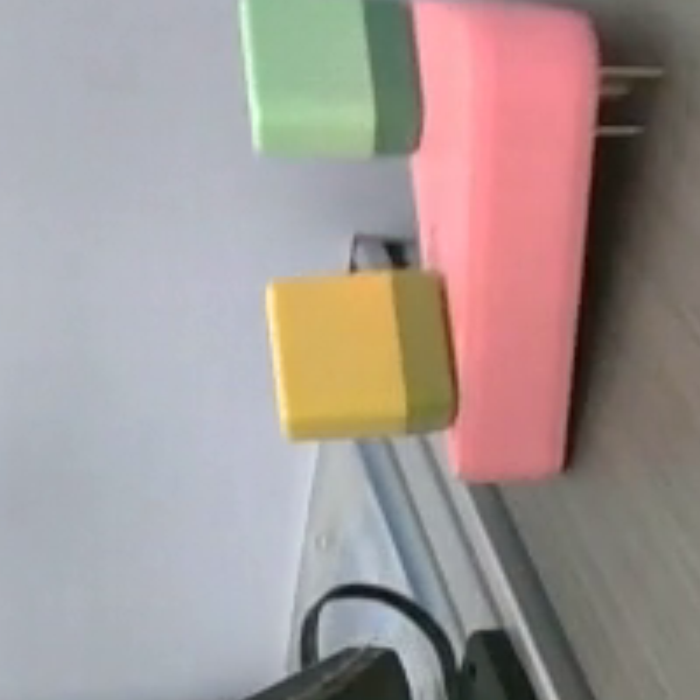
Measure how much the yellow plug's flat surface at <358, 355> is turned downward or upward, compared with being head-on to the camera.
14 degrees upward.

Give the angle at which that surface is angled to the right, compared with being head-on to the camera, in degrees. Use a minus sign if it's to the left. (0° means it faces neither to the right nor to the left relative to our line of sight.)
-5

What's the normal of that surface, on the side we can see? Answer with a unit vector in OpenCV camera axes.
(-0.09, -0.25, -0.97)

